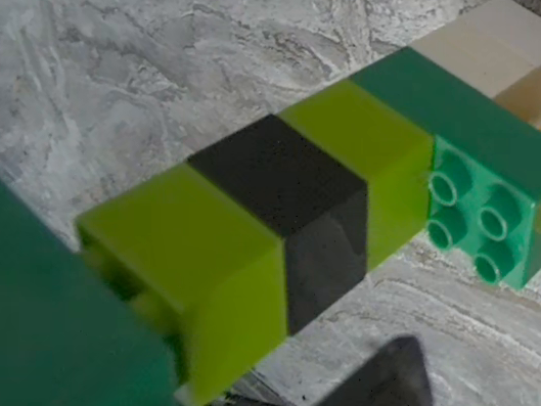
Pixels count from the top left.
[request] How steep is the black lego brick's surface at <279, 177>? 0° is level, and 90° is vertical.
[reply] 88°
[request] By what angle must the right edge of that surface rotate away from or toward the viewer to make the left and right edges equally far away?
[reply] Turn it away from the viewer by 6°
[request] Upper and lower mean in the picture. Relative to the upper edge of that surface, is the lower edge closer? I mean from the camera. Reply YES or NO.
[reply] YES
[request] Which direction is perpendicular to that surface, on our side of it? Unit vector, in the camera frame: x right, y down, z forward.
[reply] (-0.09, -0.64, -0.76)
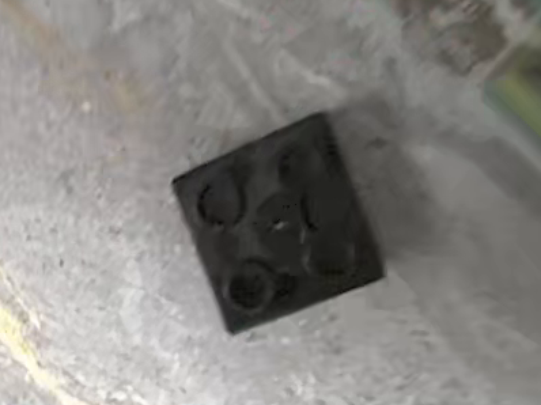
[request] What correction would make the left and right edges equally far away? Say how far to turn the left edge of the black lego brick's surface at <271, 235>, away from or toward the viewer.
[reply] Turn it toward the viewer by 6°
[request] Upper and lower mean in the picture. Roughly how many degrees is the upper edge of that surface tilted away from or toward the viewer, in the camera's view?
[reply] Toward the viewer by 9°
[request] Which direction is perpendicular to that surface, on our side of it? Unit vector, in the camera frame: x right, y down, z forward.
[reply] (-0.10, 0.13, -0.99)
